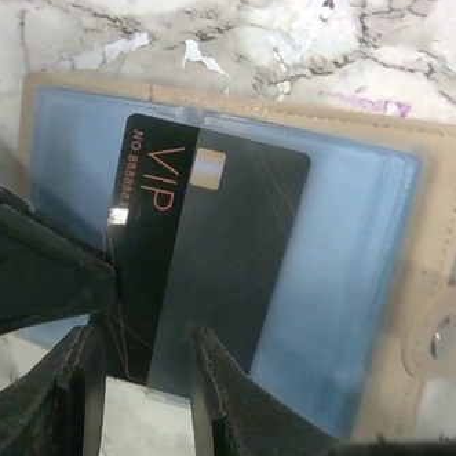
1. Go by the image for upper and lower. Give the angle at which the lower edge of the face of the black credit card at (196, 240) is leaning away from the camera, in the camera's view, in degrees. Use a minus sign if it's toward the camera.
3
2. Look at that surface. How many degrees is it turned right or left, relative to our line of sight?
20° left
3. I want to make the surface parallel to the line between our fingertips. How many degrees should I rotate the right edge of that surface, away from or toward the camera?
Turn it 23° away from the camera
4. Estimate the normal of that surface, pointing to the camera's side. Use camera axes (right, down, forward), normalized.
[-0.29, 0.03, -0.96]
